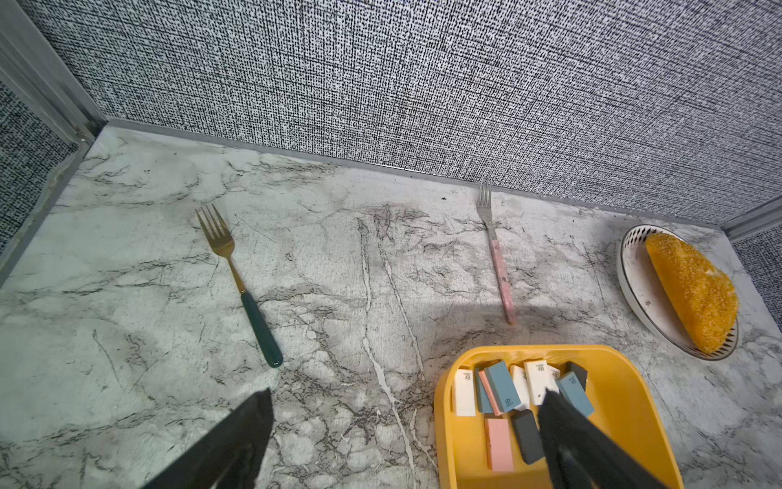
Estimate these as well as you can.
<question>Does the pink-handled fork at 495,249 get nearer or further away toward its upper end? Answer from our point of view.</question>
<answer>Further away</answer>
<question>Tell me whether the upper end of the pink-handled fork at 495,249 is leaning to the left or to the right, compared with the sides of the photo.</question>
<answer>To the left</answer>
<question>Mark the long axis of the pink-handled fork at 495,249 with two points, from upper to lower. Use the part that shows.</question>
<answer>477,179 and 514,324</answer>
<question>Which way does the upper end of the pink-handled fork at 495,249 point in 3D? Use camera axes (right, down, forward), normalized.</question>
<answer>[-0.06, -0.88, 0.47]</answer>
